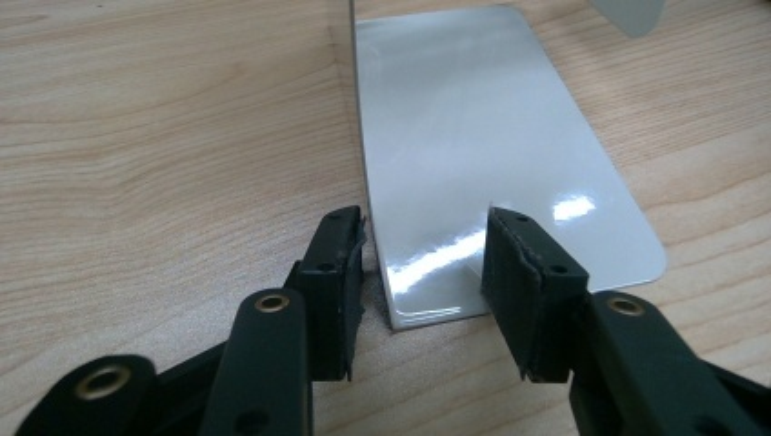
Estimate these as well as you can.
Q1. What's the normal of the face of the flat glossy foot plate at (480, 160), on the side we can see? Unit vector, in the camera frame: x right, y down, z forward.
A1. [0.03, -0.52, -0.86]

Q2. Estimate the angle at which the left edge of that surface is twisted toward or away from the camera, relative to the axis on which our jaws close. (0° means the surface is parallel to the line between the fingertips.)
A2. 2 deg toward.

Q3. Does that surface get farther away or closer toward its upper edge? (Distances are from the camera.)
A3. Farther away.

